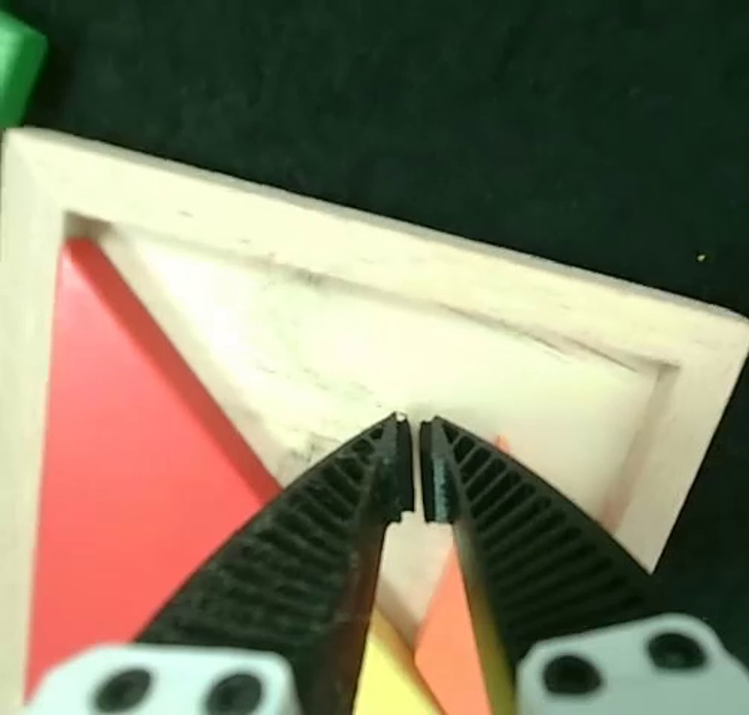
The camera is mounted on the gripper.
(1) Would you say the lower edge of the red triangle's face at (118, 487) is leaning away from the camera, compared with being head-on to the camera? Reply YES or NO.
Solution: YES
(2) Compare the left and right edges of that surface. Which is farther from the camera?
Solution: The left edge
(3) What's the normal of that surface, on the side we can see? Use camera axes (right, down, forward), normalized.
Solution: [-0.13, 0.31, -0.94]
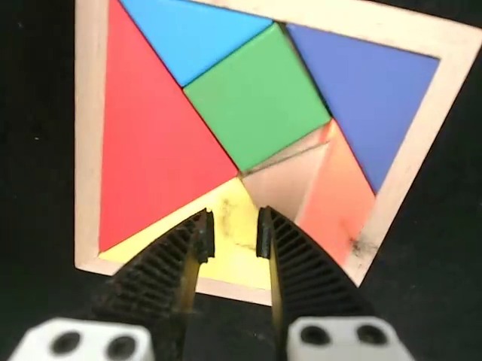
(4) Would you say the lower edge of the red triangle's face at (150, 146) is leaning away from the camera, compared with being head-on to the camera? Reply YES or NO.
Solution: YES
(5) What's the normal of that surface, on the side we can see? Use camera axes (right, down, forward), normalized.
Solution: [0.00, 0.41, -0.91]
